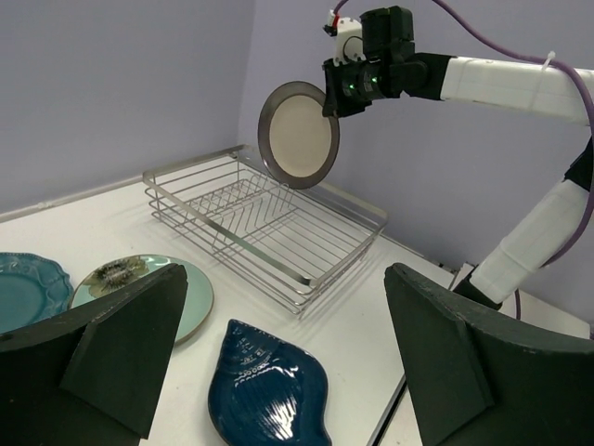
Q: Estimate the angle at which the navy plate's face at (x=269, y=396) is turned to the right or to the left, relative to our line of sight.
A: To the right by 11 degrees.
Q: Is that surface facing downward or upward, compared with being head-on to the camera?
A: Upward.
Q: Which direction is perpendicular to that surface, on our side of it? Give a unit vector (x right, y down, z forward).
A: (0.22, -0.82, -0.52)
